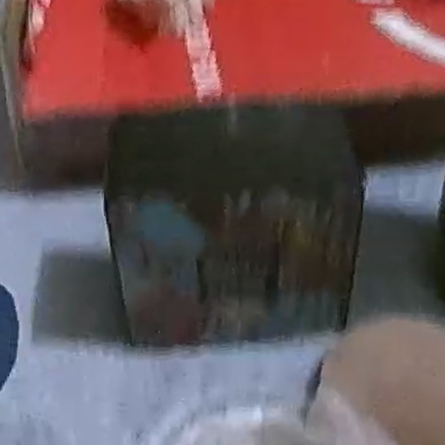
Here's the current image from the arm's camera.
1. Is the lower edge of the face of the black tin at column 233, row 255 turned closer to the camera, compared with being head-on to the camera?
no
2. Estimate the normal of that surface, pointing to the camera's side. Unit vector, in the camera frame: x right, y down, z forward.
(0.09, 0.66, -0.74)
